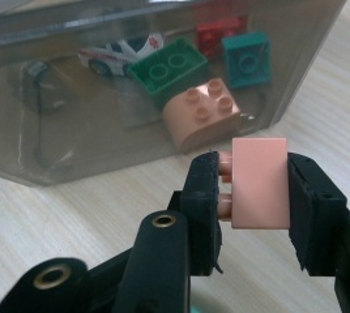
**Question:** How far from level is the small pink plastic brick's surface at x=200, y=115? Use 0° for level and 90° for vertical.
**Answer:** 85 degrees

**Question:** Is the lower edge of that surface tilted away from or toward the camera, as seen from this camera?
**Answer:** away

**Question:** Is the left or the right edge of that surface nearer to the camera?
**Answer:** left

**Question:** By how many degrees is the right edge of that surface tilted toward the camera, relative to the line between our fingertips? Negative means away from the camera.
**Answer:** -16

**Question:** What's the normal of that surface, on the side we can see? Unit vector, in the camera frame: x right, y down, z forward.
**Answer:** x=0.21, y=0.90, z=-0.37

